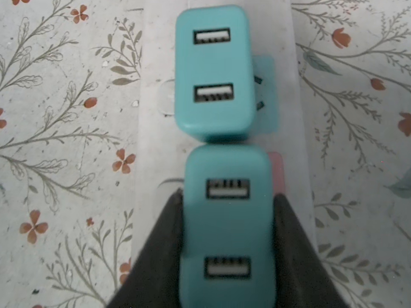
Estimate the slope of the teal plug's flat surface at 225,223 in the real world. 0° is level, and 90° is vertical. 1°
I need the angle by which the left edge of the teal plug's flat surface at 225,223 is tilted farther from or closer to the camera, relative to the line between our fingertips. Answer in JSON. {"direction": "farther", "degrees": 3}
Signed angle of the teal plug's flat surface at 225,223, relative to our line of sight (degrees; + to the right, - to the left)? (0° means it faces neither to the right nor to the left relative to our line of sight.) -4
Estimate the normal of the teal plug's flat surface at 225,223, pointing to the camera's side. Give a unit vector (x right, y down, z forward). x=-0.13, y=0.02, z=-0.99
